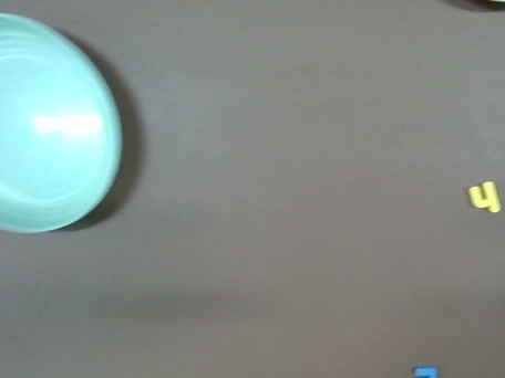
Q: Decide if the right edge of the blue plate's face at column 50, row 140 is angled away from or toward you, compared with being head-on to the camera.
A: toward me
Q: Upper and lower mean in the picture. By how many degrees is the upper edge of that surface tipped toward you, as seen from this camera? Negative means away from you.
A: 0
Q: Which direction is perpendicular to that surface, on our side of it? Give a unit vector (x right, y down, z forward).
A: (-0.24, 0.05, -0.97)
